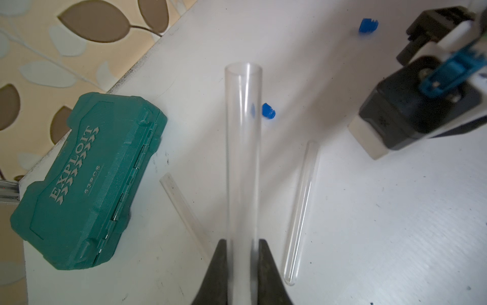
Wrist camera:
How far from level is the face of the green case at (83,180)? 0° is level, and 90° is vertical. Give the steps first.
Normal (right, down, forward): [-0.29, -0.33, -0.90]
Up: [-0.29, -0.33, -0.90]
Result: 0°.

